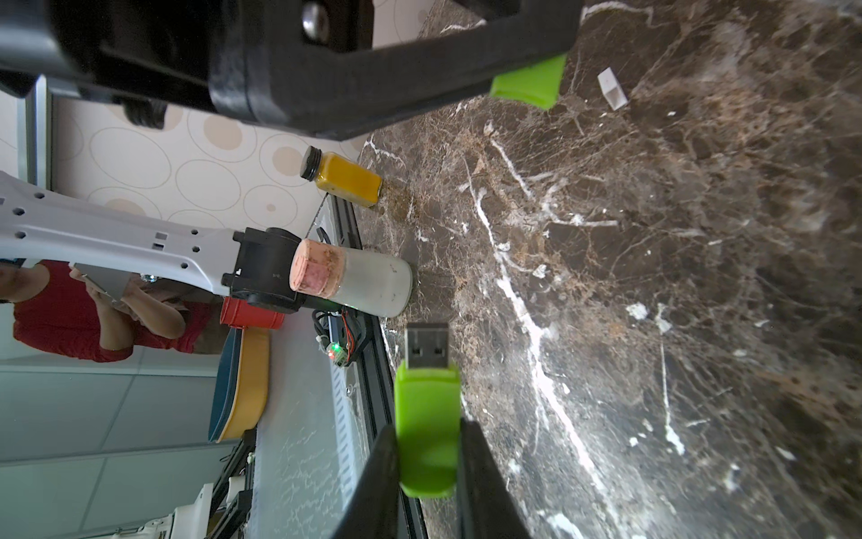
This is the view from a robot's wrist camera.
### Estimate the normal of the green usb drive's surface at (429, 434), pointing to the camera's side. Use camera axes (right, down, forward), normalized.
(0.04, 0.19, -0.98)

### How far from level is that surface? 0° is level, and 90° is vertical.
59 deg

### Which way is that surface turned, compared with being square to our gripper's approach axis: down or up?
up

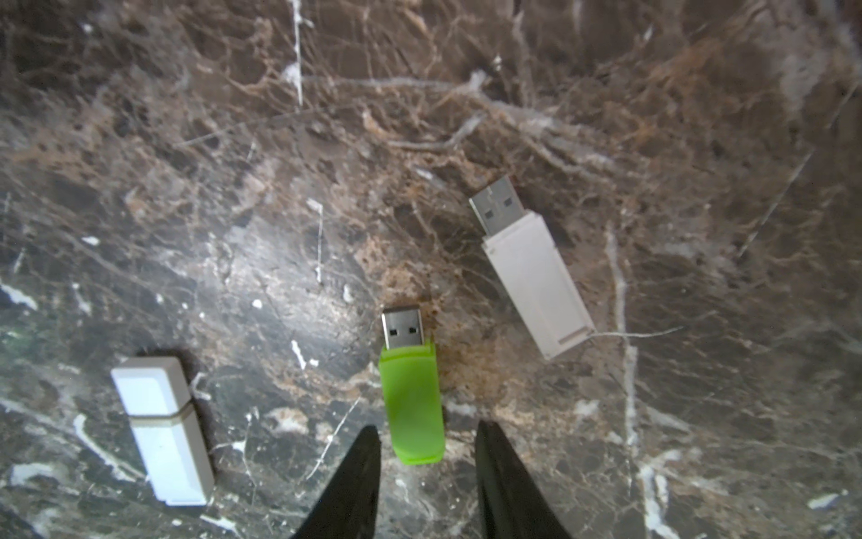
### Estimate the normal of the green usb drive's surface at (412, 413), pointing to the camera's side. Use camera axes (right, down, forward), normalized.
(0.00, 0.31, -0.95)

